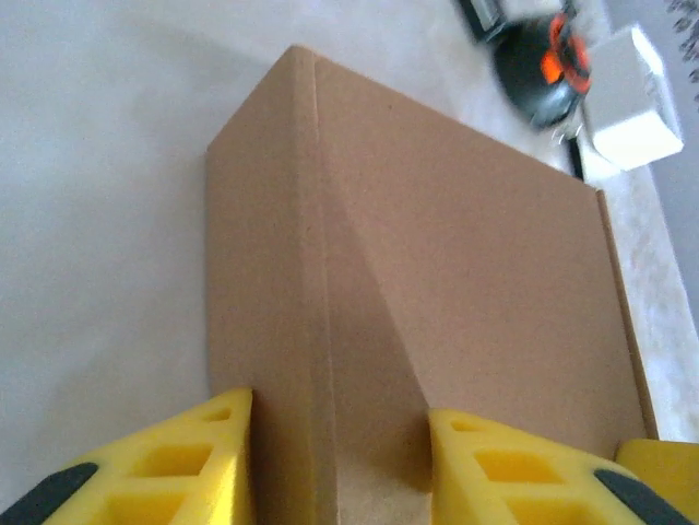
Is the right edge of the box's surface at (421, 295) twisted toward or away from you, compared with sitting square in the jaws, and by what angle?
36 degrees away
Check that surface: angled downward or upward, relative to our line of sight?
Up
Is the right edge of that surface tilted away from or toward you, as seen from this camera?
Away
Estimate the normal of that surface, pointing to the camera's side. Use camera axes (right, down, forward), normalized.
(0.60, -0.24, -0.76)
